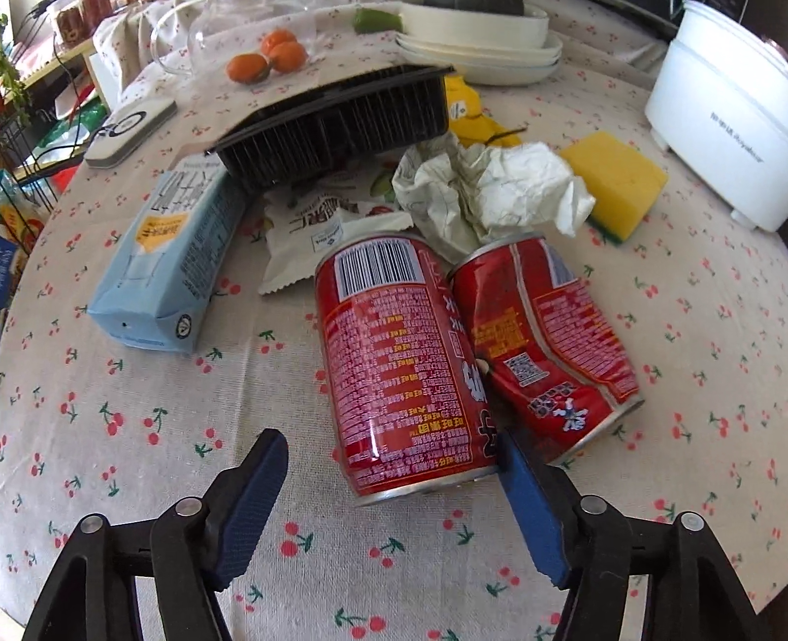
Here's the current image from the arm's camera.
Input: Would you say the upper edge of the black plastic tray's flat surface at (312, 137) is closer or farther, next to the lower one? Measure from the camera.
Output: Closer
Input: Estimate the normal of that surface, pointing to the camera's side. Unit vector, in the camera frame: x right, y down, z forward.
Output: (0.18, 0.76, -0.63)
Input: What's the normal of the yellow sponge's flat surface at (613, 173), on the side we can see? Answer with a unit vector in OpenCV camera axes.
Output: (0.06, -0.47, -0.88)
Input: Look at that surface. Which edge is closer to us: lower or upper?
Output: Lower
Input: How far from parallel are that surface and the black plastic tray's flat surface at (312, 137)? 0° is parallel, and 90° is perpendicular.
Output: 78 deg
